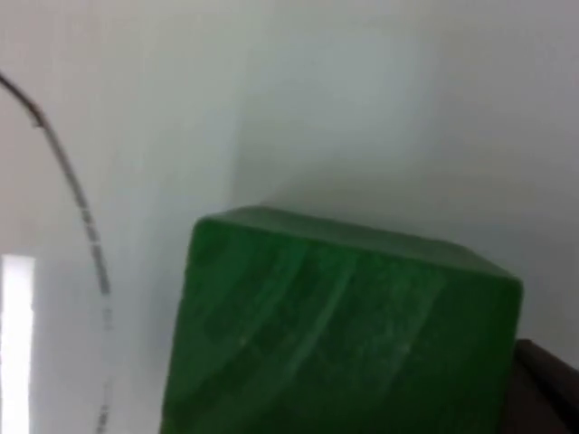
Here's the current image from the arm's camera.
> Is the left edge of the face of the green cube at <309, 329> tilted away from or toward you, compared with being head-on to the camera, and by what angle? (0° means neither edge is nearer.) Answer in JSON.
{"direction": "away", "degrees": 9}
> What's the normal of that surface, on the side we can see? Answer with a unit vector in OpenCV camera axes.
[-0.18, -0.05, -0.98]
